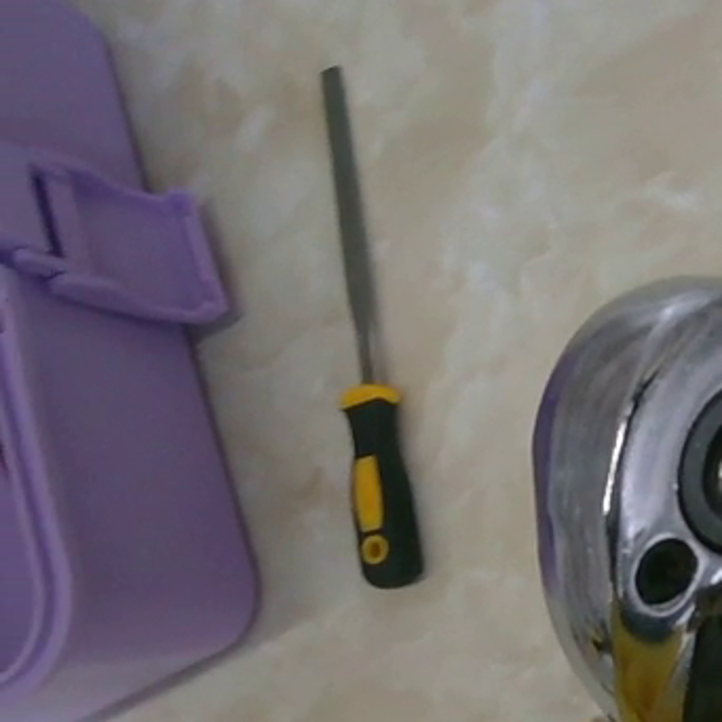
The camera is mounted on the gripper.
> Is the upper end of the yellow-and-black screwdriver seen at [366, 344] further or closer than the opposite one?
Further
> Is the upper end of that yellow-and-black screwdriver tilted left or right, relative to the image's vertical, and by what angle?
7 degrees left
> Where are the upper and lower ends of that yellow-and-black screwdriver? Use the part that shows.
[333, 68] and [395, 587]
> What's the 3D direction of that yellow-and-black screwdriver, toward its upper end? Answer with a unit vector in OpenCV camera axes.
(-0.07, -0.88, 0.47)
